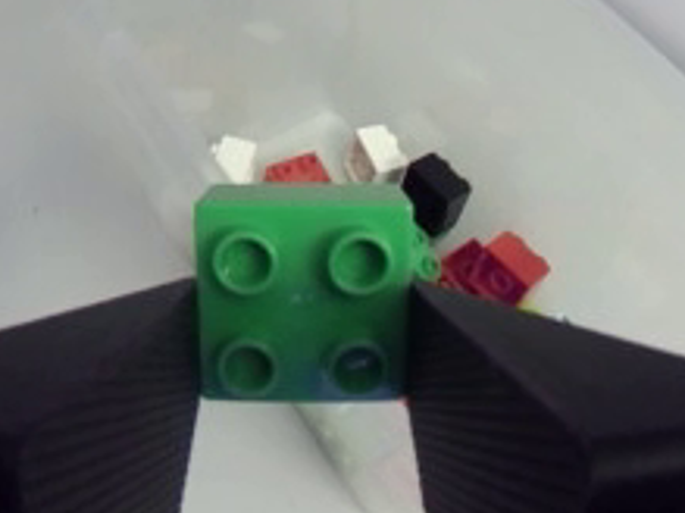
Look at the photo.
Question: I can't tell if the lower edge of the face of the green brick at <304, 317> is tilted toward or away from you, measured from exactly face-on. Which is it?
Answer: away

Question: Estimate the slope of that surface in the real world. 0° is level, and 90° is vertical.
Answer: 43 degrees

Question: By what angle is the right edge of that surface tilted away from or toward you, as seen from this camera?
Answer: away by 1 degree

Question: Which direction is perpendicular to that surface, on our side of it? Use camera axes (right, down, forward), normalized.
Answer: x=0.06, y=0.26, z=-0.96

